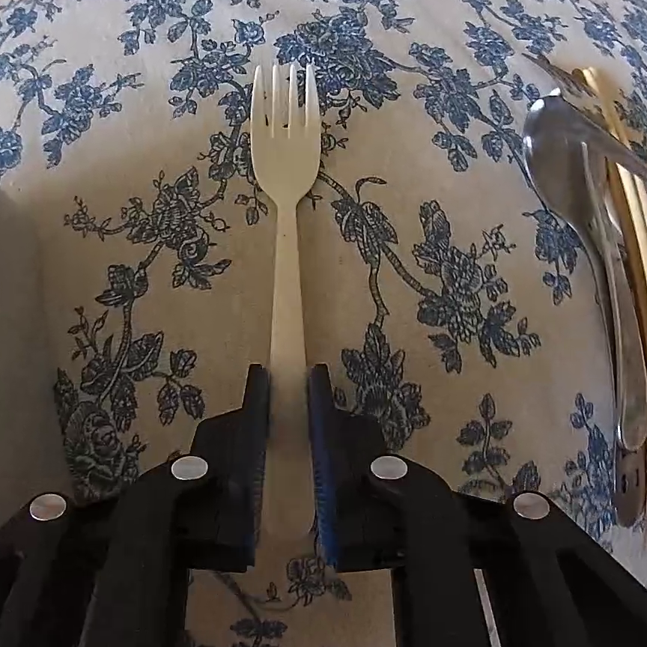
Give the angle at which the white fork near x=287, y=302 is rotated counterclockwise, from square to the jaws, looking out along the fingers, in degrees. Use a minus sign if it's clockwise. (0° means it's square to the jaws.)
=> 2
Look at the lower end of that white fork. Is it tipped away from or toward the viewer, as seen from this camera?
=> toward
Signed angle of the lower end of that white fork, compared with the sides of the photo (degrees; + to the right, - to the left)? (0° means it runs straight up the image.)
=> 1
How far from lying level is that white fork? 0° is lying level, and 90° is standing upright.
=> 3°
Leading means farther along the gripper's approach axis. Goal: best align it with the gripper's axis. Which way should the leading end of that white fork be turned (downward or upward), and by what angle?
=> turn it down by 49°
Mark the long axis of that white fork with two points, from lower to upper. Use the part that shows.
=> x=293, y=539 and x=282, y=64
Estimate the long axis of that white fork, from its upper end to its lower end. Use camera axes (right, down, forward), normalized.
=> x=0.05, y=0.95, z=-0.31
